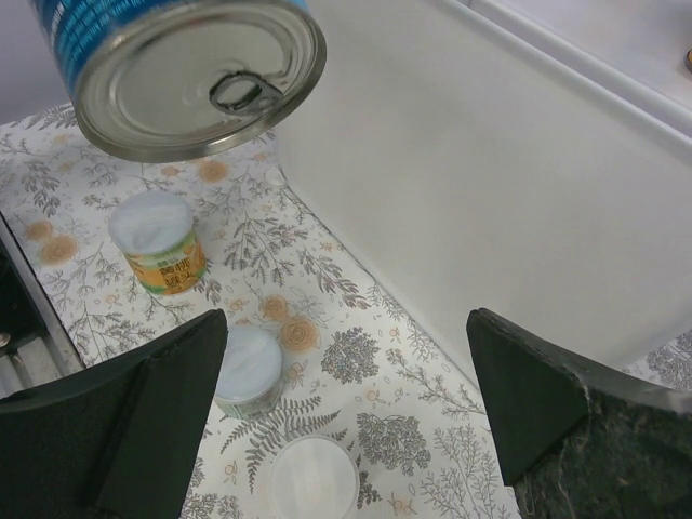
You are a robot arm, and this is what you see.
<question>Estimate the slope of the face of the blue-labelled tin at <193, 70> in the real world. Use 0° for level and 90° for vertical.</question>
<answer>77 degrees.</answer>
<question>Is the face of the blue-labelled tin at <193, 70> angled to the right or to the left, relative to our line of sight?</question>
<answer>Right.</answer>
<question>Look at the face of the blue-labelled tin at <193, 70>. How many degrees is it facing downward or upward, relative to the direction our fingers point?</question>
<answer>Down by 24 degrees.</answer>
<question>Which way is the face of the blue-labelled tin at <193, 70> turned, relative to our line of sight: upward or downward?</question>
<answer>Down.</answer>
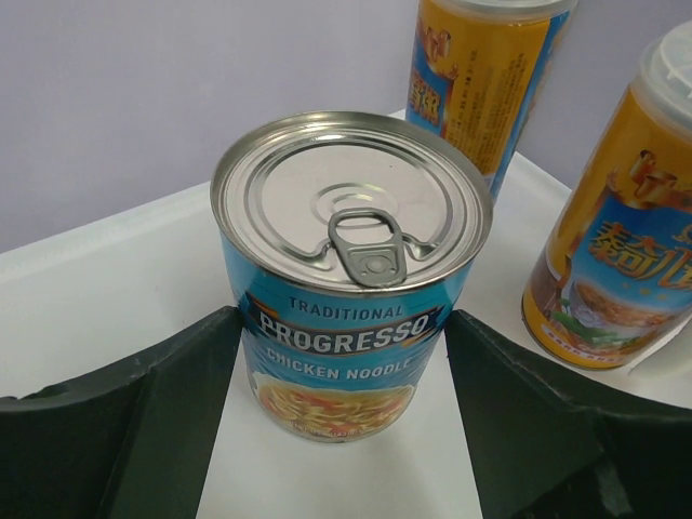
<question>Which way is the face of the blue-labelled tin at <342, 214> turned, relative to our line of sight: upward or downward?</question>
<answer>Up.</answer>
